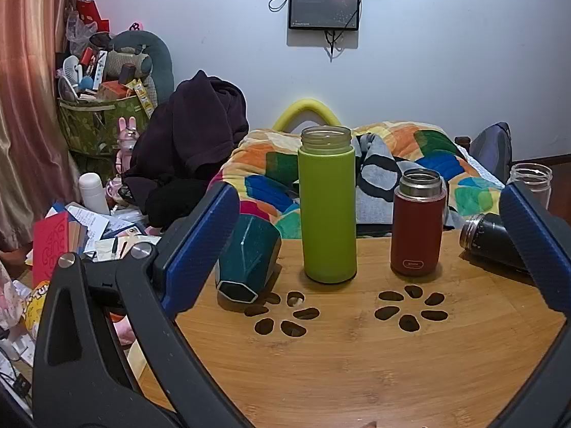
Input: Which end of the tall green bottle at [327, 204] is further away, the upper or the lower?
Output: The lower end
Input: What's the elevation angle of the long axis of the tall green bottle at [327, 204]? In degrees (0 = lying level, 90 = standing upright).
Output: 89 degrees
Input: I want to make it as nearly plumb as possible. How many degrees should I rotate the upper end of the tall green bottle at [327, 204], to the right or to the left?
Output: Turn it to the left by 1 degree
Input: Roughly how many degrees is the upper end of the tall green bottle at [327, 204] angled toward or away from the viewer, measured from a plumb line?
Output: Away from the viewer by 1 degree
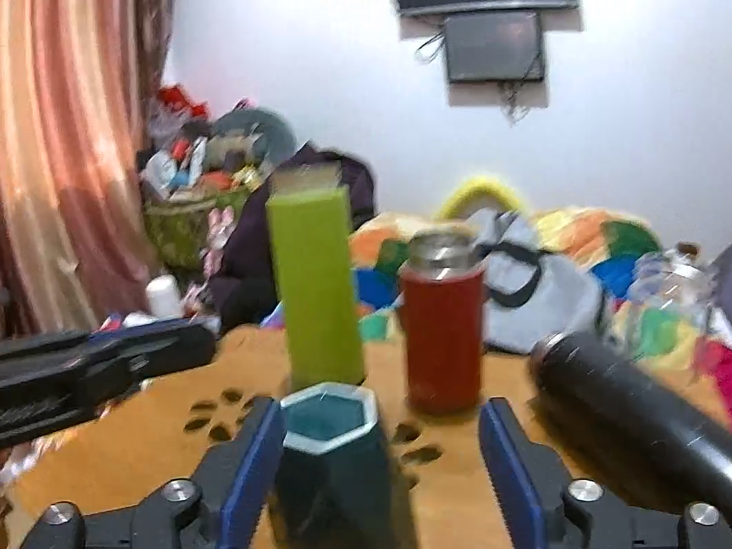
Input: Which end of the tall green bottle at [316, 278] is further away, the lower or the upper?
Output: The lower end
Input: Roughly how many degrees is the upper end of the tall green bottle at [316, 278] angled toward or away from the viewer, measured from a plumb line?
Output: Away from the viewer by 1 degree
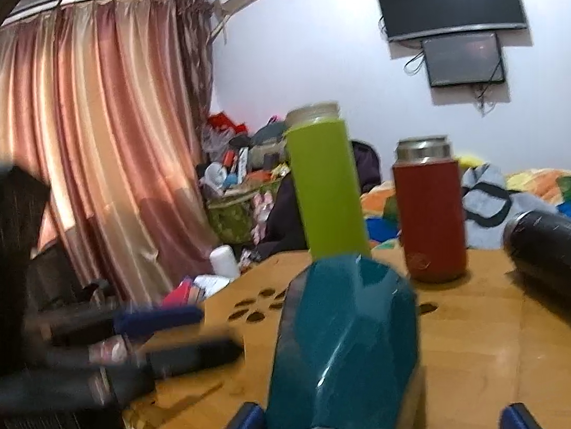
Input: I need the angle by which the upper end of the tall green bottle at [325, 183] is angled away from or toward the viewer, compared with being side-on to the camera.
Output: Toward the viewer by 3 degrees
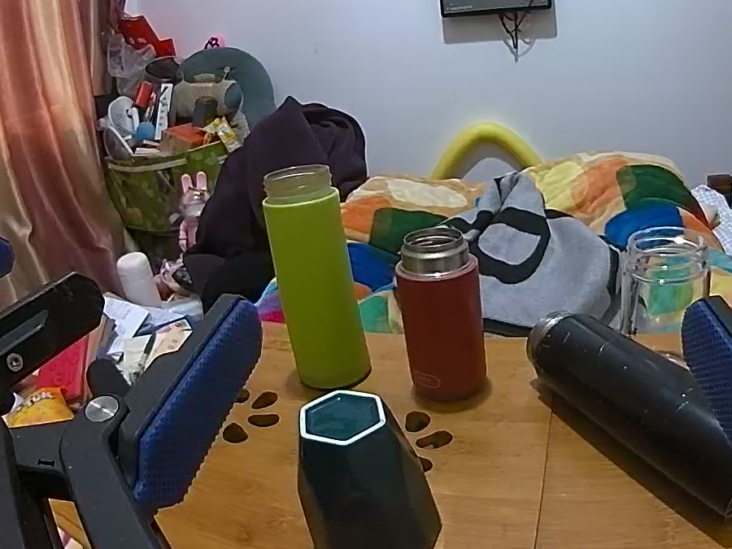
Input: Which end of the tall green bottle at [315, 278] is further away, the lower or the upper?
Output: The lower end
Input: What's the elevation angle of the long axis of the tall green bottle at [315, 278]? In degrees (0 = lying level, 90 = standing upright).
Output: 87 degrees
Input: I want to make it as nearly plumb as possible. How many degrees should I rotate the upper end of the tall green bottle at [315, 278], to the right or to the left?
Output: Turn it to the left by 1 degree
